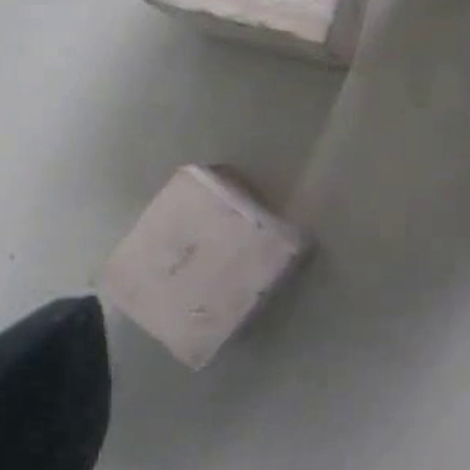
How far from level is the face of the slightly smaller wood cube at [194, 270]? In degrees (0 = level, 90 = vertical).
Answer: 1°
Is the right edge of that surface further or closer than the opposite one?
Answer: Closer
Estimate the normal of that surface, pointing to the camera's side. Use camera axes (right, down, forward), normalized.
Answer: (-0.25, 0.05, -0.97)
